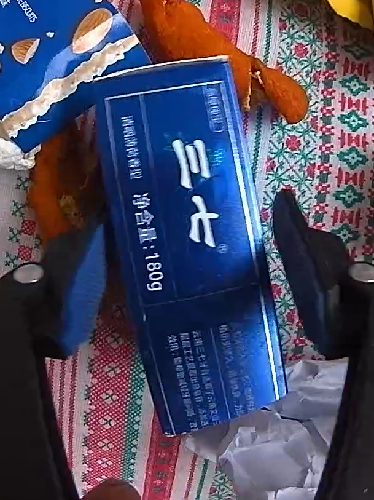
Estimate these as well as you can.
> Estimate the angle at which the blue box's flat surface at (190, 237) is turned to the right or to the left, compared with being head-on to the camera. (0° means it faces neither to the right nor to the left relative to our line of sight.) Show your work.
Normal (right, down, forward): x=0.06, y=0.17, z=-0.98
Result: 4 deg to the right.
